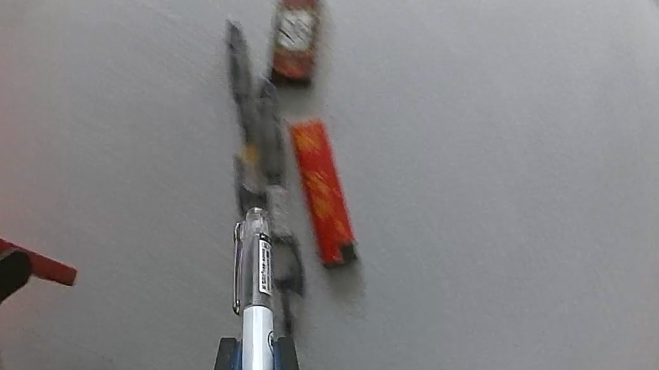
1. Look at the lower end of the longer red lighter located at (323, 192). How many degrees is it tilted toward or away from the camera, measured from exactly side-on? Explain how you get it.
Ends: lower (340, 266); upper (304, 119)
Axis, upper to lower (right, down, forward): [0.24, 0.96, -0.13]
Result: toward the camera by 7 degrees
